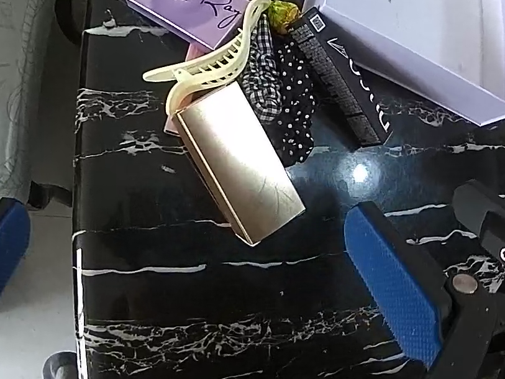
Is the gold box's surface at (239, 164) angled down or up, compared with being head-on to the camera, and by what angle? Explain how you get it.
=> Normal (right, down, forward): [0.31, 0.11, -0.95]
Result: 3 degrees down
